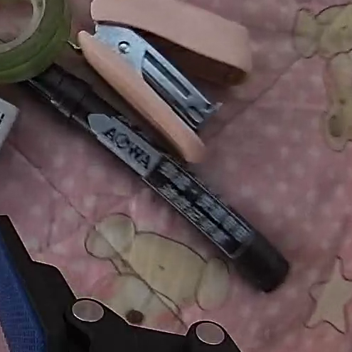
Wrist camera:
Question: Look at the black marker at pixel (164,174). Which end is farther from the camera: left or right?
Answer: right

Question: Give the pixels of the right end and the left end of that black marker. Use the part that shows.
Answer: (278,287) and (37,69)

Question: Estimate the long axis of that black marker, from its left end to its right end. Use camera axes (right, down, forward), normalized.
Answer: (0.75, 0.63, 0.18)

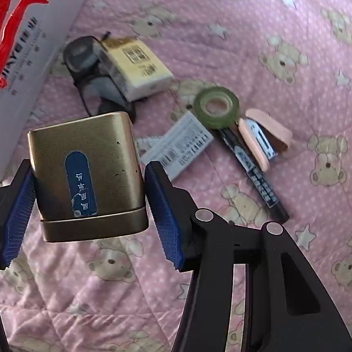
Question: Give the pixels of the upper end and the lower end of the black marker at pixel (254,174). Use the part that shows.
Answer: (220,126) and (284,222)

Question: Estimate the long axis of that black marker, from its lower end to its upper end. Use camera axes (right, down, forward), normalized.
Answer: (-0.55, -0.83, 0.10)

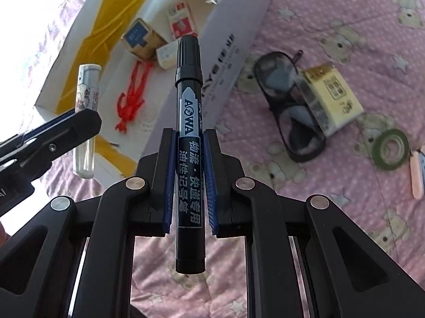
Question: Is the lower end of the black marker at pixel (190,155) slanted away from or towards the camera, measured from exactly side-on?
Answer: towards

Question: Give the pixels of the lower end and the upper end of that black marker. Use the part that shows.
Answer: (191,274) and (188,35)

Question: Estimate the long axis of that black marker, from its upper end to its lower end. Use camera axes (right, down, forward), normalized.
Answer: (0.05, 0.97, -0.24)

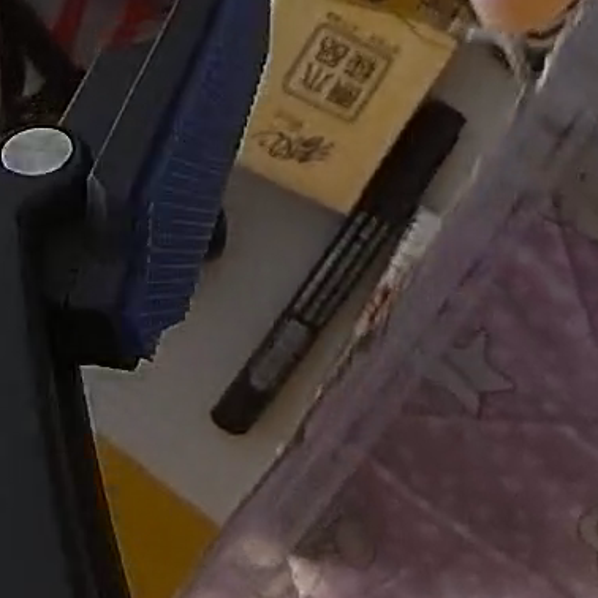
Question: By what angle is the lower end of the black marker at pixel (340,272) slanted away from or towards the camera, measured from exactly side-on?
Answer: 26 degrees away

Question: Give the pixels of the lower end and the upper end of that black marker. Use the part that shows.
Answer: (223,430) and (454,107)

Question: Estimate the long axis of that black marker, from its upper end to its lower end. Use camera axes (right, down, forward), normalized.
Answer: (-0.50, 0.73, 0.46)

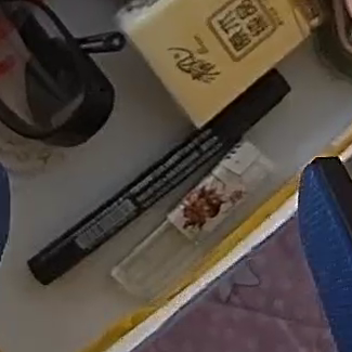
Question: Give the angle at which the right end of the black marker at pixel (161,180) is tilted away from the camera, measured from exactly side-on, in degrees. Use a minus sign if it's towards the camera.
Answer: -3

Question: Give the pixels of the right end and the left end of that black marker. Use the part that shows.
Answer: (286,80) and (32,274)

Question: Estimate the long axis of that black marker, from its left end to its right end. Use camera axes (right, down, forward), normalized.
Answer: (0.79, -0.62, -0.02)

